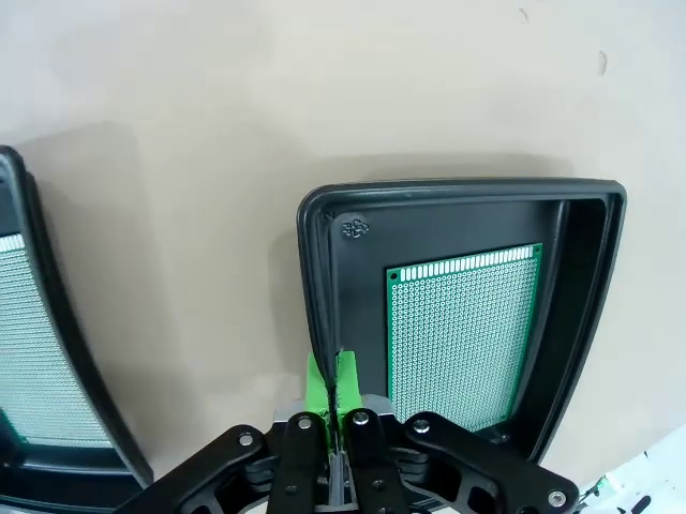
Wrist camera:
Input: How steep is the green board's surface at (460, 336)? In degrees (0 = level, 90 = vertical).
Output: 2°
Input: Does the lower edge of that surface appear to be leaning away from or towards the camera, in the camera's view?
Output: away
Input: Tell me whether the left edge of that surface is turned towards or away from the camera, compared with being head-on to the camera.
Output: towards
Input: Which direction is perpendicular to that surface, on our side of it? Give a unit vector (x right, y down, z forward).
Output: (0.20, 0.36, -0.91)
